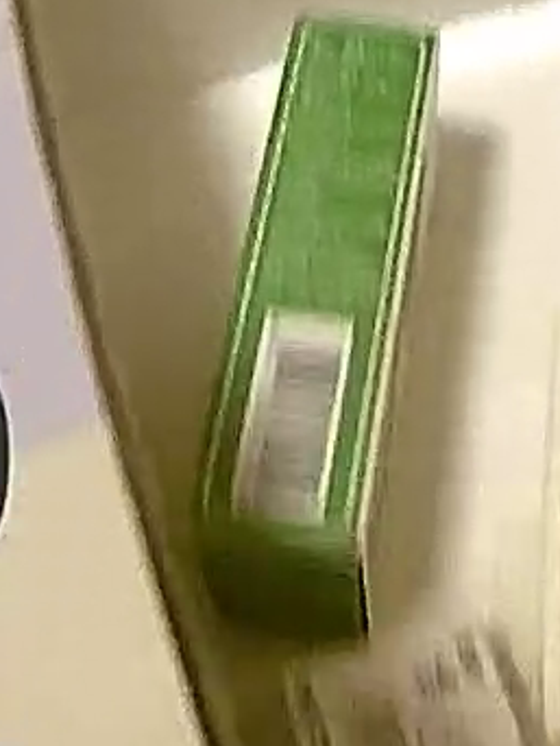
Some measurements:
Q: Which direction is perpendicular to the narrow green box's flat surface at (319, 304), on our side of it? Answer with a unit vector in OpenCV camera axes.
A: x=-0.02, y=-0.44, z=-0.90
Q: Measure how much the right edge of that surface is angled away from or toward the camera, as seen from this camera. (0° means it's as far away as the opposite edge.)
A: 0°
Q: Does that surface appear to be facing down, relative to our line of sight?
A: No
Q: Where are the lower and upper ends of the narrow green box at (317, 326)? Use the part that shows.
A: (264, 631) and (373, 20)
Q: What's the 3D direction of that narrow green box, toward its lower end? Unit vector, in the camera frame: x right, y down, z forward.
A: x=-0.17, y=0.89, z=-0.42
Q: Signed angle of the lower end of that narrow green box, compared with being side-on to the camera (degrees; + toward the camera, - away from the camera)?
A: 28
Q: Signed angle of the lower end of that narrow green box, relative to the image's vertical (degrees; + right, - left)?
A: -10
